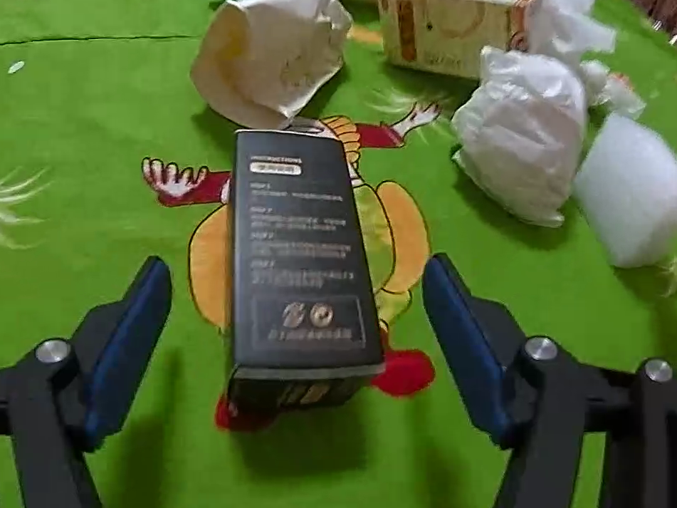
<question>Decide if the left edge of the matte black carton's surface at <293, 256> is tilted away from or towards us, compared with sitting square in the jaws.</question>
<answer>Towards.</answer>
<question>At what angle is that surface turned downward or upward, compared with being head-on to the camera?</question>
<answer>33° up.</answer>
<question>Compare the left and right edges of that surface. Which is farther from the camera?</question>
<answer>Right.</answer>
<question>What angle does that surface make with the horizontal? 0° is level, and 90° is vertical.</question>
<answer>1°.</answer>
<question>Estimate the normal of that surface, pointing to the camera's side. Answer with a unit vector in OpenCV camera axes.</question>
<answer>x=0.25, y=-0.54, z=-0.80</answer>
